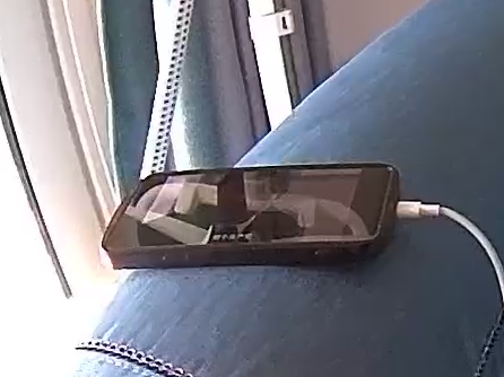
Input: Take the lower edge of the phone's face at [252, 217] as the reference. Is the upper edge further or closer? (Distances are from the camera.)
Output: Further.
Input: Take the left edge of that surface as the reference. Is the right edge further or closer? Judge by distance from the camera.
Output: Closer.
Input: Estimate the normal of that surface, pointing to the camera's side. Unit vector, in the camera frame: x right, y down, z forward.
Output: [-0.17, -0.84, -0.51]
